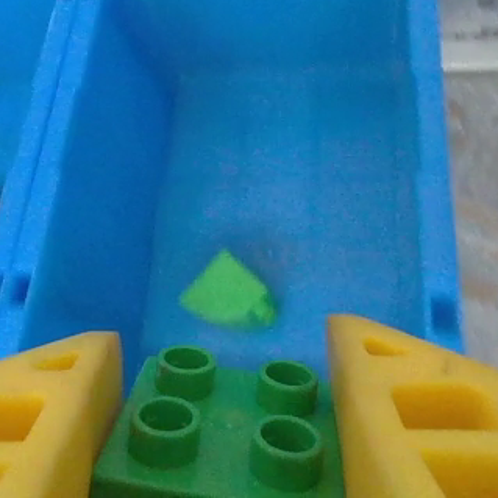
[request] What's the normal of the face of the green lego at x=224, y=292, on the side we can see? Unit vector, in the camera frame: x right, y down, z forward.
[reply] x=-0.20, y=-0.25, z=-0.95
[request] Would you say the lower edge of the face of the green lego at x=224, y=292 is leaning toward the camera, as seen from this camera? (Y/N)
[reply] Y
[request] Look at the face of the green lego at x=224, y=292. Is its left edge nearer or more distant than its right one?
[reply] more distant
